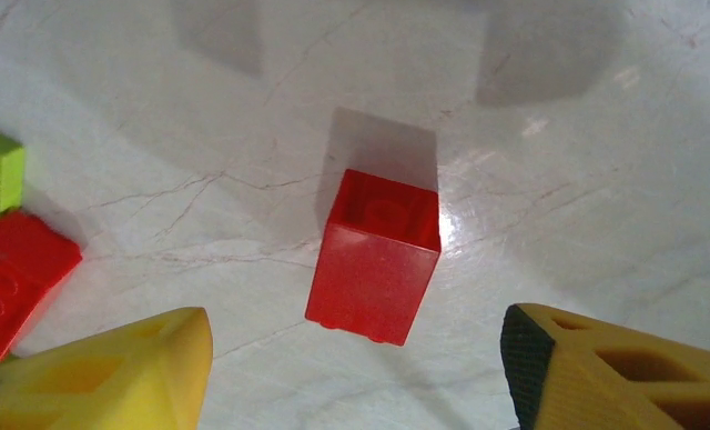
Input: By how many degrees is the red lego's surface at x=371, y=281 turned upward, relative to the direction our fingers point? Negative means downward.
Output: -3
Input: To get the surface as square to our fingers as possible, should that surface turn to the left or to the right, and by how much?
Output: turn it 5 degrees right
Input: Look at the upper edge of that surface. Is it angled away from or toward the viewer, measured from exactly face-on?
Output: toward
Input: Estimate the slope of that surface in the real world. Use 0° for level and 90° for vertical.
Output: 5 degrees
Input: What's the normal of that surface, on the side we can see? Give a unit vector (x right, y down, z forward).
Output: x=-0.08, y=0.58, z=-0.81
